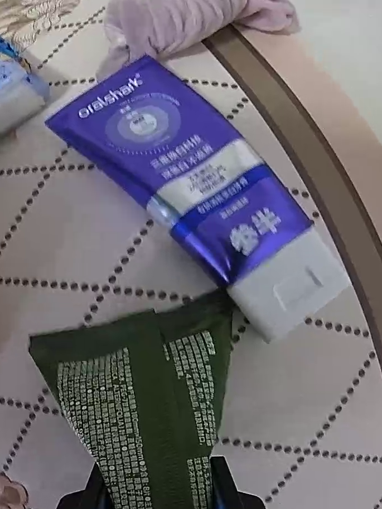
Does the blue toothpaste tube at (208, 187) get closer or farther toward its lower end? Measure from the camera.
closer
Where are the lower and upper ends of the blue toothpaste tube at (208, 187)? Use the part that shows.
(309, 317) and (90, 77)
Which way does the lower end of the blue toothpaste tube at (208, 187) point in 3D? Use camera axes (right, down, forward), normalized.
x=0.61, y=0.78, z=-0.15
